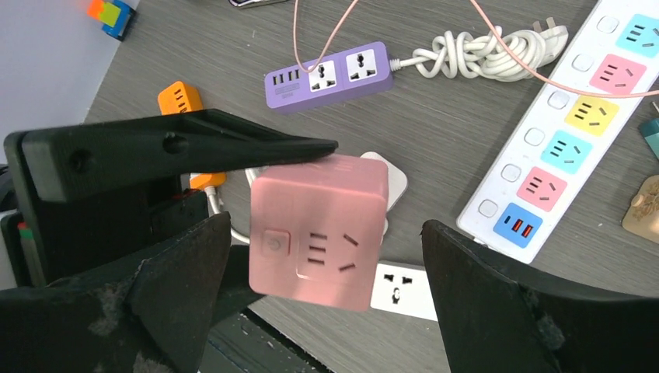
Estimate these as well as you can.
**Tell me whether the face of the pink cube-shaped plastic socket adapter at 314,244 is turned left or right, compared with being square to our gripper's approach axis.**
left

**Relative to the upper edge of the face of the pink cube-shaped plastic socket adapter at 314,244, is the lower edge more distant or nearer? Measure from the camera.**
more distant

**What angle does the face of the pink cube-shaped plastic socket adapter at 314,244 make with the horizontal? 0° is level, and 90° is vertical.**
23 degrees

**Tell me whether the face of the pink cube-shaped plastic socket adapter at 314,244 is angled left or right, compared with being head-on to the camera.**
left

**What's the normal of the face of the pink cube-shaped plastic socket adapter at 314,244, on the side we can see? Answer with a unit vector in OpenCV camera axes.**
x=-0.13, y=0.26, z=-0.96

